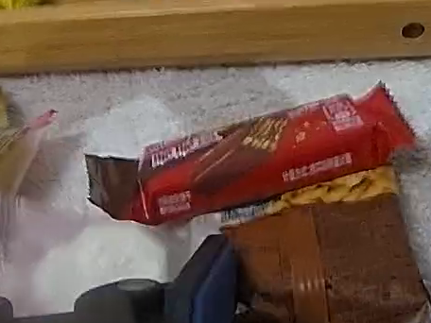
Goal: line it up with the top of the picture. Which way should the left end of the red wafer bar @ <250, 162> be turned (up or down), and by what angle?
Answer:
turn it up by 16°
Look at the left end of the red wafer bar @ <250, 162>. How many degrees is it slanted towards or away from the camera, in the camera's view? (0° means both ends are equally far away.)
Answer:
away from the camera by 2°
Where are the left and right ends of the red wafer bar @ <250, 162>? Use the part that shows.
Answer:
<92, 206> and <408, 116>
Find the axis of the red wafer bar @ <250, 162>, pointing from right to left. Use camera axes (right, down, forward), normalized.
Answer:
[-0.96, 0.27, 0.08]
